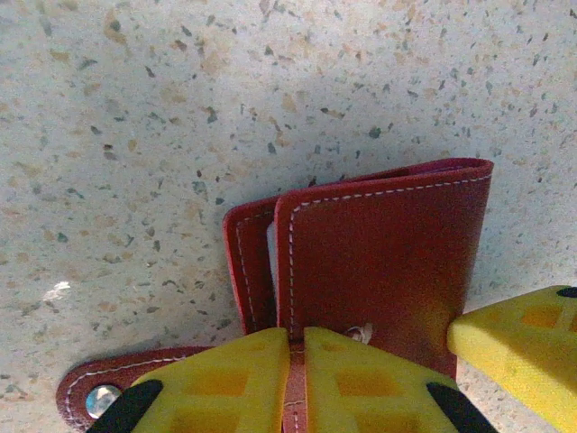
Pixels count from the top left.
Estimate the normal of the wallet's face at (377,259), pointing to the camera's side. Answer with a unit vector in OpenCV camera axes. x=0.39, y=0.35, z=-0.85
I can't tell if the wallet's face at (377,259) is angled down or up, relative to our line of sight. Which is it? down
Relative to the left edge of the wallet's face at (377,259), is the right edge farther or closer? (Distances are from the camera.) farther
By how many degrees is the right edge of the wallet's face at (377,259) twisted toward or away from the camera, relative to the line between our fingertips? away by 24 deg
